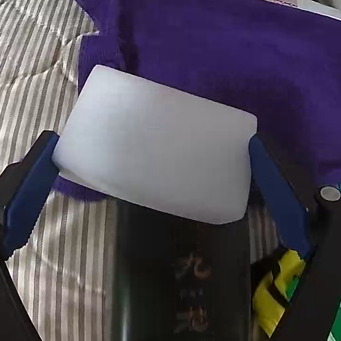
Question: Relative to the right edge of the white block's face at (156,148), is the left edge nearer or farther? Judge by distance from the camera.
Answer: nearer

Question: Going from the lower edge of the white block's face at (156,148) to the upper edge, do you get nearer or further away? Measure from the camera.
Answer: further away

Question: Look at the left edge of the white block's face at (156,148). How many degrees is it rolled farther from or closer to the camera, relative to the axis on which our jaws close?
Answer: 8° closer to the camera

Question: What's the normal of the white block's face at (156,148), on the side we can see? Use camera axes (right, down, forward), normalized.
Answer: (0.19, -0.15, -0.97)

